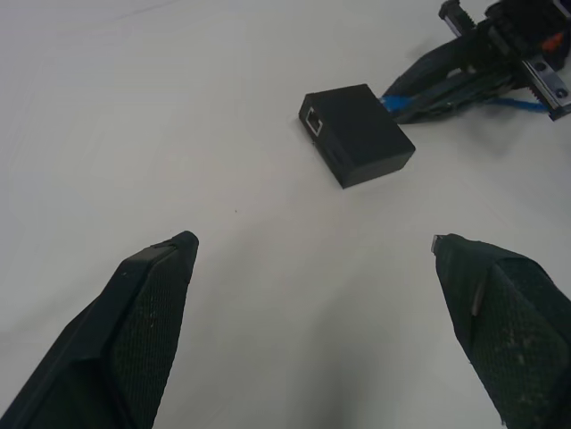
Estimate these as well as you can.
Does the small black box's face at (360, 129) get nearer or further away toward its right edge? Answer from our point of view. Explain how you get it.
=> Normal (right, down, forward): [0.16, -0.50, -0.85]
Result: further away
